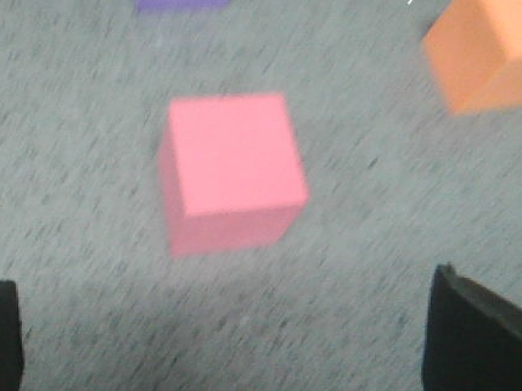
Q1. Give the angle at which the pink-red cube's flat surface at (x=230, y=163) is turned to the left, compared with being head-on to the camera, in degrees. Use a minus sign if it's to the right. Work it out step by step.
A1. Normal (right, down, forward): (0.24, -0.40, -0.89)
Result: -13

